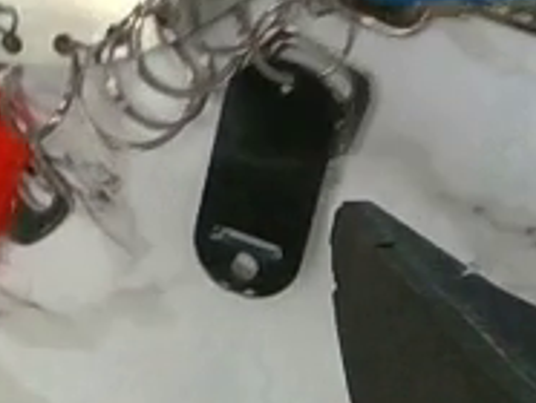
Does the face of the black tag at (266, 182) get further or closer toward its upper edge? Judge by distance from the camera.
Closer.
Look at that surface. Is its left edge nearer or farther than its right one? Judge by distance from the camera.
Farther.
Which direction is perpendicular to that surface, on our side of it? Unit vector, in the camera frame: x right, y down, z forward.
x=-0.31, y=0.34, z=-0.89
